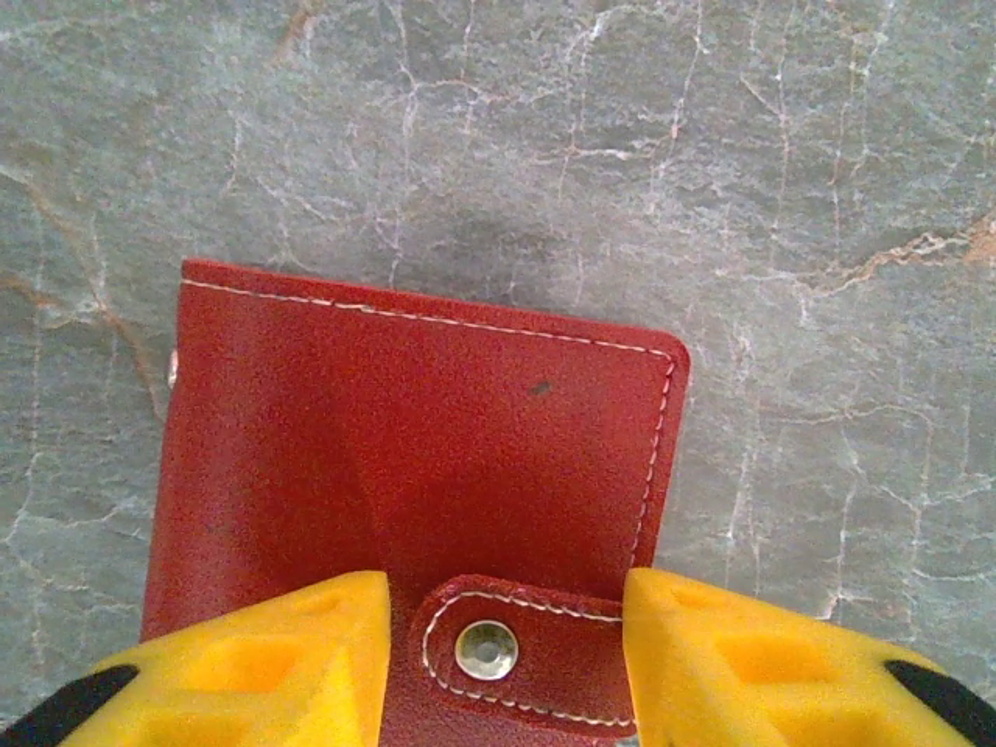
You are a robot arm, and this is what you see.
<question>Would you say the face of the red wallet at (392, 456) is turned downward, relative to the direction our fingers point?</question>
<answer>nope</answer>
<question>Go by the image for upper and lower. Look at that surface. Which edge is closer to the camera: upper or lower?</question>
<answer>upper</answer>
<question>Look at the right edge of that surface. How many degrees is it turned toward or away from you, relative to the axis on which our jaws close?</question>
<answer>4° away</answer>
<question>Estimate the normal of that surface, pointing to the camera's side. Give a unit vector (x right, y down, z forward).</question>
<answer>(0.06, 0.14, -0.99)</answer>
